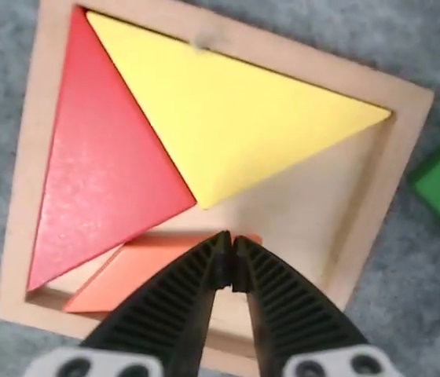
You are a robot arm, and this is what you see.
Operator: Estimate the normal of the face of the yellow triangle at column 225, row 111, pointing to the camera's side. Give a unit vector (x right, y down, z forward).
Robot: (-0.07, 0.29, -0.95)
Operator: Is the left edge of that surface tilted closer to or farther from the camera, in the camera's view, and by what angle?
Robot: 3 degrees farther from the camera.
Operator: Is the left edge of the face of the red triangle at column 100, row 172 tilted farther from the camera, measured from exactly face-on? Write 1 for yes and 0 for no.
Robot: 1
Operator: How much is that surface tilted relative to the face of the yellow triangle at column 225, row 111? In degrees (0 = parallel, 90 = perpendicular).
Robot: 1 degree.
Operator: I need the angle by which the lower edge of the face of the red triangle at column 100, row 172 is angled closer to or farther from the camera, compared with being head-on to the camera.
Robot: 14 degrees farther from the camera.
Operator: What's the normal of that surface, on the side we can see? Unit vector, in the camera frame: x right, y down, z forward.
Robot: (-0.08, 0.27, -0.96)
